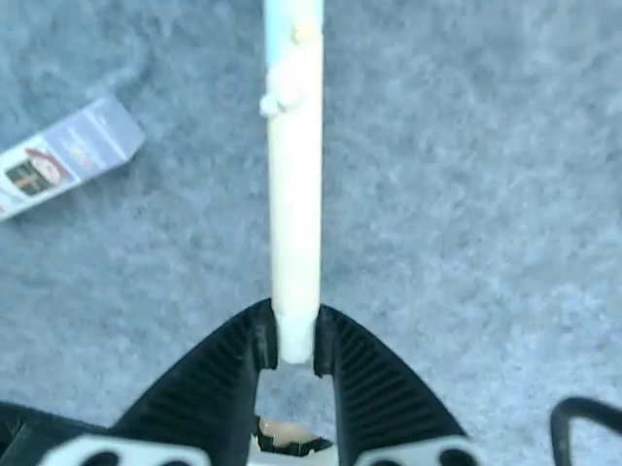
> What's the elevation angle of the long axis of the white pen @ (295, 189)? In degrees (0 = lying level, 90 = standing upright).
10°
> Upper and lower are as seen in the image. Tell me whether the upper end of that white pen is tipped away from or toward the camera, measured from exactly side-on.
Toward
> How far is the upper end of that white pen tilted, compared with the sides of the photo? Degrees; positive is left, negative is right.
1
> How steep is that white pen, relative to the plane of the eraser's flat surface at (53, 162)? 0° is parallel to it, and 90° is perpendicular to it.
10°
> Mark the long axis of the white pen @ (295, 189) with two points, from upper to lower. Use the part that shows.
(292, 0) and (299, 363)
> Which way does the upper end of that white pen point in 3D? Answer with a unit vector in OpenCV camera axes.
[0.00, -0.89, -0.45]
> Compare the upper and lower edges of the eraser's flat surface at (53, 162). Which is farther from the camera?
Lower
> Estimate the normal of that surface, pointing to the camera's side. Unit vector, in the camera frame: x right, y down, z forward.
[-0.05, 0.59, -0.80]
